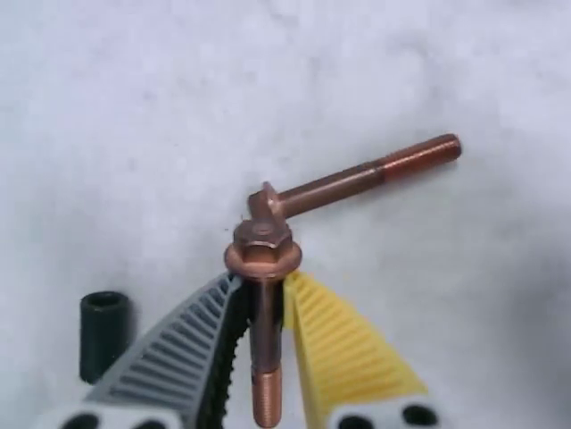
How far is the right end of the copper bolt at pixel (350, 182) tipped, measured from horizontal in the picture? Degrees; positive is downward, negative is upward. -19
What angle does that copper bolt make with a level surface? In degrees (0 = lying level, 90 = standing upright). 3 deg
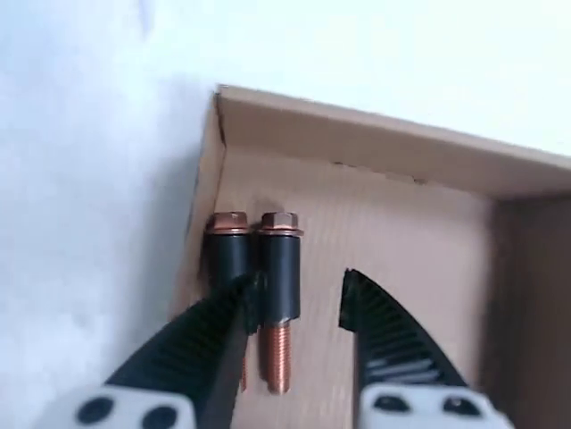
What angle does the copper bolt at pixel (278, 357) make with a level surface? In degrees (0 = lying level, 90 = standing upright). 8 deg
